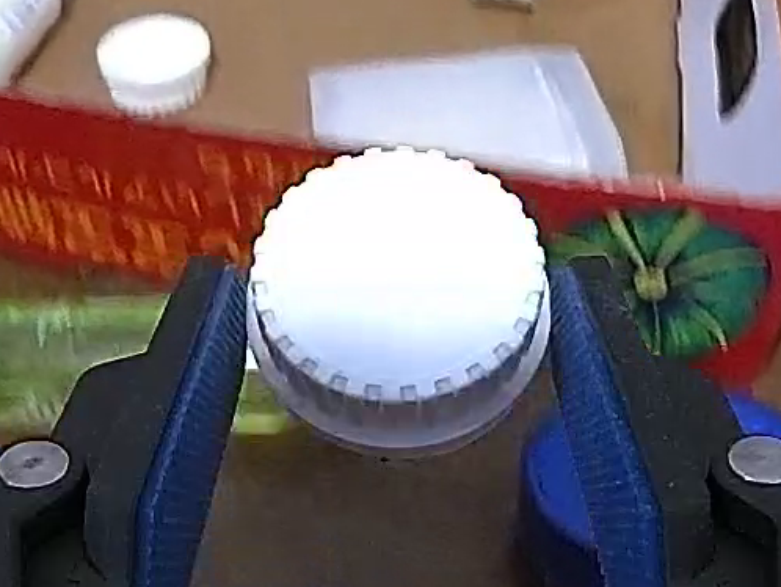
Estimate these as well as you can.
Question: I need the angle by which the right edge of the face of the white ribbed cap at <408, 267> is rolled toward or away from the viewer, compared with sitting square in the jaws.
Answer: 0 degrees

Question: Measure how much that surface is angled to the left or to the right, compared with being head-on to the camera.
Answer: Right by 1 degree

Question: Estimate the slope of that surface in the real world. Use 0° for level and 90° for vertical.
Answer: 14 degrees

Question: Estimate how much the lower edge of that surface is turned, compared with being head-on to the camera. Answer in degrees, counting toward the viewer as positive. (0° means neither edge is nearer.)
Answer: 30

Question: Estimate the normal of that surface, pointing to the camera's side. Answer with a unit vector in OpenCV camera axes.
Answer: [0.00, -0.47, -0.88]

